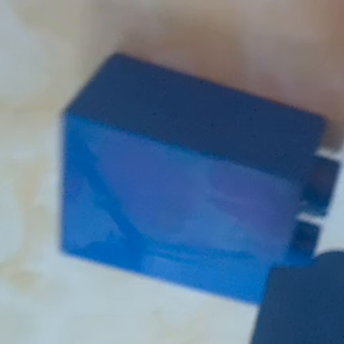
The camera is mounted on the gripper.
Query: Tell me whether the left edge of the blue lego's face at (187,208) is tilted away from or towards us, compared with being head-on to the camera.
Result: away
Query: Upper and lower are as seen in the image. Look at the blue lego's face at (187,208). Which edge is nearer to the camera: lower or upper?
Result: upper
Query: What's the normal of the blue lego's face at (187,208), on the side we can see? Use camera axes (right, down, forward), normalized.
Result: [-0.35, 0.67, -0.65]
